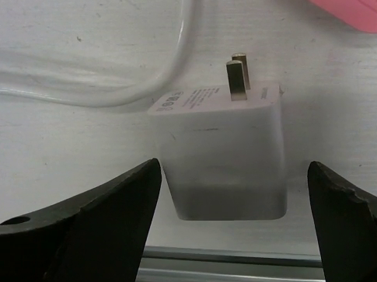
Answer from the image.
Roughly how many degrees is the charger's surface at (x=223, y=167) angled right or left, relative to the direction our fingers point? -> left by 7°
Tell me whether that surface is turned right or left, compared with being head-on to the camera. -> left
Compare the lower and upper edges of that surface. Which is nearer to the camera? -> upper
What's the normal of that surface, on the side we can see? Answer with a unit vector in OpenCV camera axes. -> [-0.28, 0.47, -0.84]
